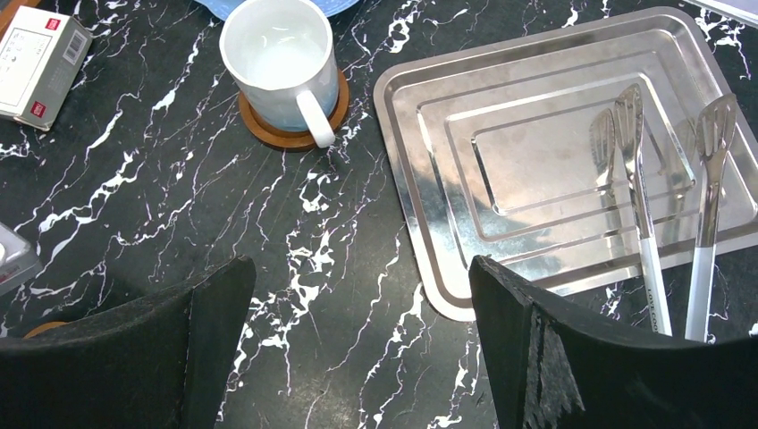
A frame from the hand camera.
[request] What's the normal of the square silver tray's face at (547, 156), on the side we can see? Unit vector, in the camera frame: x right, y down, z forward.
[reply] [-0.01, -0.23, -0.97]
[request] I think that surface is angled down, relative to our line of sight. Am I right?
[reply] no
